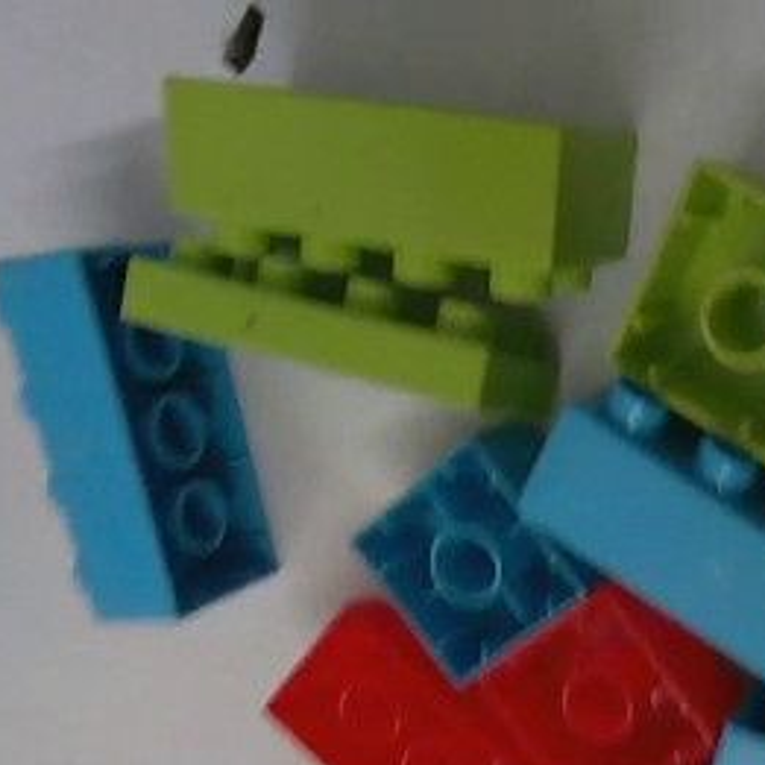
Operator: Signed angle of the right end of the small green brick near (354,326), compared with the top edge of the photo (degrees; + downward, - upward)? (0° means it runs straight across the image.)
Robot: 14
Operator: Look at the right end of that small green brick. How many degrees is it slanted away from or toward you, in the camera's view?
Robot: 30 degrees toward
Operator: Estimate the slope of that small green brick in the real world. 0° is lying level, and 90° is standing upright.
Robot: 1 degree
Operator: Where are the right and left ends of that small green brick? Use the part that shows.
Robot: (558,377) and (127,269)
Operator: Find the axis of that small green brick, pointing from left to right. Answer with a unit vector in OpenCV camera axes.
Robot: [0.87, 0.20, -0.45]
